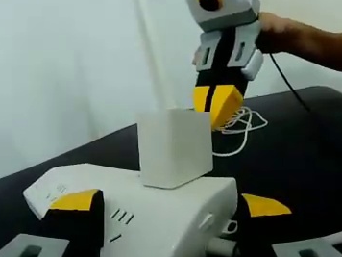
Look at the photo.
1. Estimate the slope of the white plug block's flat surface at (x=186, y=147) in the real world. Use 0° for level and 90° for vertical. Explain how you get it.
Normal (right, down, forward): x=0.74, y=-0.09, z=-0.66
Up: x=-0.22, y=-0.95, z=-0.20
Result: 87°
